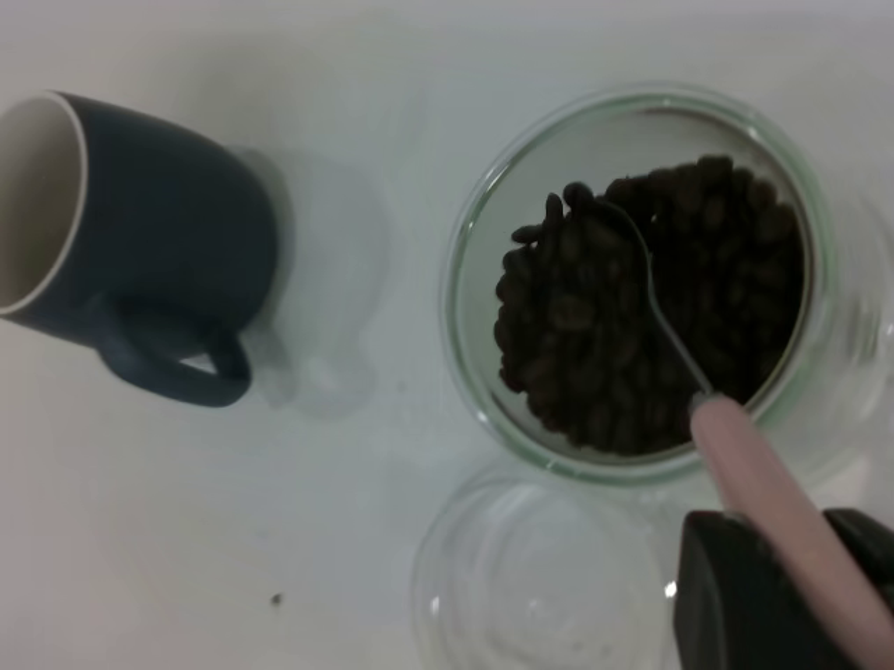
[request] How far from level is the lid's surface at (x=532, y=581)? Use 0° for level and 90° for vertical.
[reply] 1°
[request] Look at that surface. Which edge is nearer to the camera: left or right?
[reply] the right edge
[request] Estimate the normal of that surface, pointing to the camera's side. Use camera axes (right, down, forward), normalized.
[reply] [-0.52, -0.13, -0.84]
